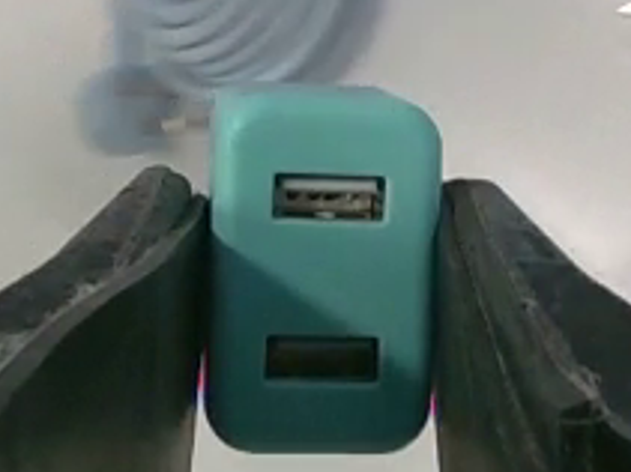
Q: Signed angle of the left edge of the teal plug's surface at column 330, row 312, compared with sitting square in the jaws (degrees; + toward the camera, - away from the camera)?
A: 2
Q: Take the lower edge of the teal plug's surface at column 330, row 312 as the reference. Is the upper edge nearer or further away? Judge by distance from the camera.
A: Nearer.
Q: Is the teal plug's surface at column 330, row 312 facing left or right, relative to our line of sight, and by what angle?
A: 1 deg right.
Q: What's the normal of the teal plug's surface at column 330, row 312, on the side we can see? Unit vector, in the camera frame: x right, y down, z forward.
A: x=0.01, y=0.15, z=-0.99
